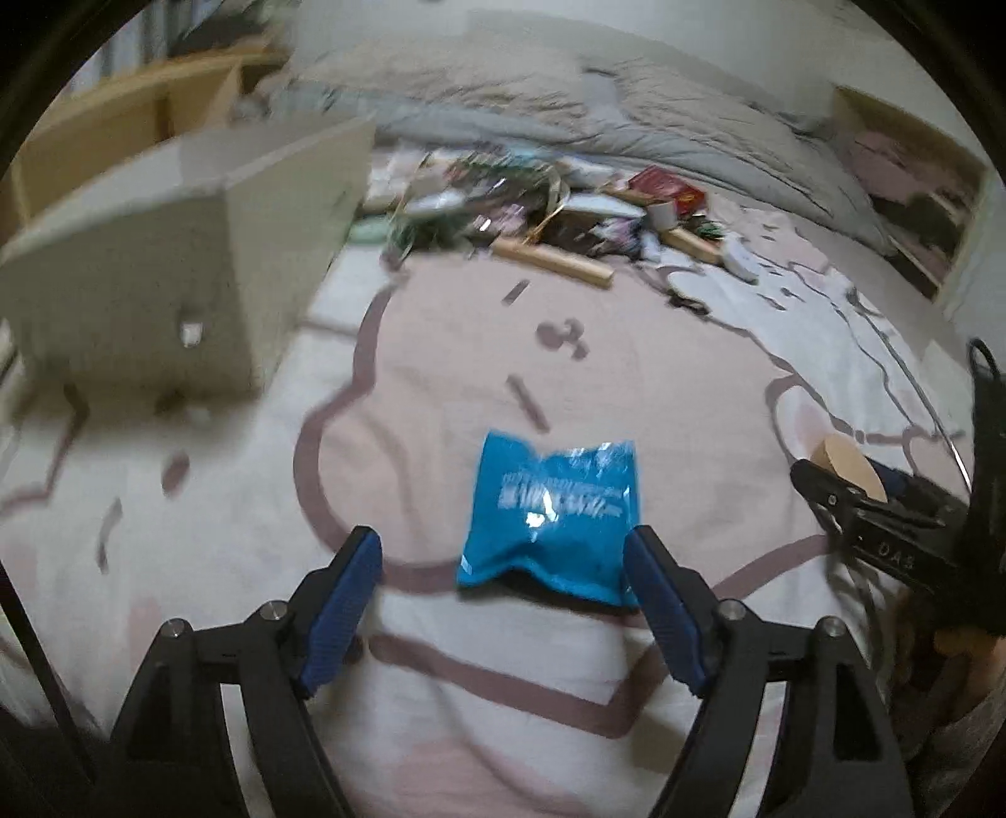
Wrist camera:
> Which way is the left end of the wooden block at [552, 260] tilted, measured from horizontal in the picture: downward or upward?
upward
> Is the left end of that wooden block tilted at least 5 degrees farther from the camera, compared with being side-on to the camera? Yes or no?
yes
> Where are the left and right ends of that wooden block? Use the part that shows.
[491, 243] and [612, 279]
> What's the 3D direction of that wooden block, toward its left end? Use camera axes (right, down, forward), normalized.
[-0.91, -0.36, 0.22]
